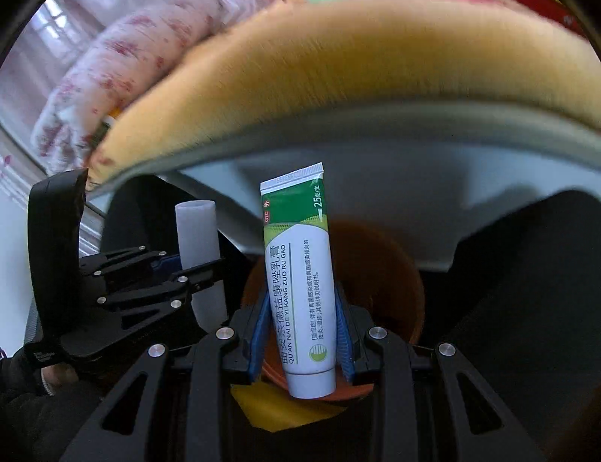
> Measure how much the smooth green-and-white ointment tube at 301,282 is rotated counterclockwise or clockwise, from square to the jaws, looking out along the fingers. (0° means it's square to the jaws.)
5° counterclockwise.
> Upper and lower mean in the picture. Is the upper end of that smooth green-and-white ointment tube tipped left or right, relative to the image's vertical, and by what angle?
4° left.
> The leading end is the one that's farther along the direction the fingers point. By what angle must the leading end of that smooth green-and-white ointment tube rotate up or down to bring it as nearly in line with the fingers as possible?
Turn it 66° down.
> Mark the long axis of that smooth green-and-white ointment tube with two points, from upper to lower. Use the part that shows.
293,164 and 310,398
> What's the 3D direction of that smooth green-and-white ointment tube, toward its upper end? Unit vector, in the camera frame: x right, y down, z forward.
x=-0.07, y=-0.98, z=0.18
